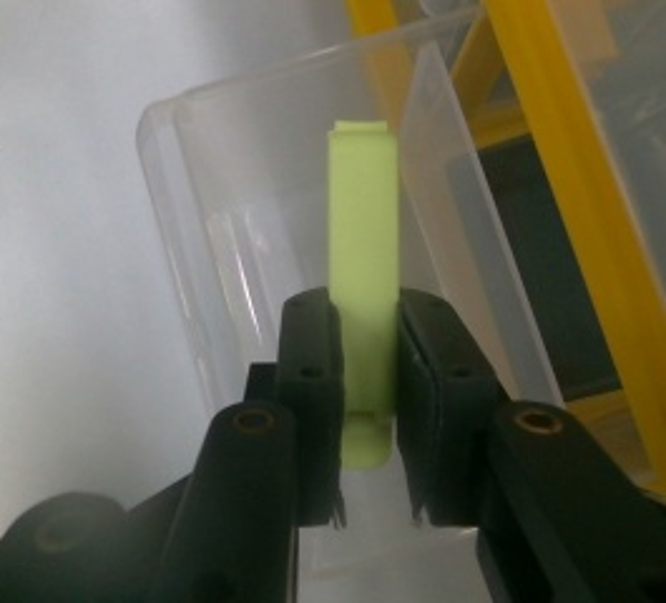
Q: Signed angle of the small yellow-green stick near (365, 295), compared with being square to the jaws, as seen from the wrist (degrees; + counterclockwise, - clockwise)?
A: 5
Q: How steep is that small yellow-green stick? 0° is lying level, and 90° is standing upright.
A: 17 degrees
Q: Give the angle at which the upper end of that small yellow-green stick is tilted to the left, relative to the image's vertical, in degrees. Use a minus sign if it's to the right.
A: 3
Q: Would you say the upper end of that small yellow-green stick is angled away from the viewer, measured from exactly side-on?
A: No
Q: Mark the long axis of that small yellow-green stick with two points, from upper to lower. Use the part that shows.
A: (355, 123) and (374, 466)
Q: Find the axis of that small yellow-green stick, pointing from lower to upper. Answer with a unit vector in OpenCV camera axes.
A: (-0.07, -0.98, -0.18)
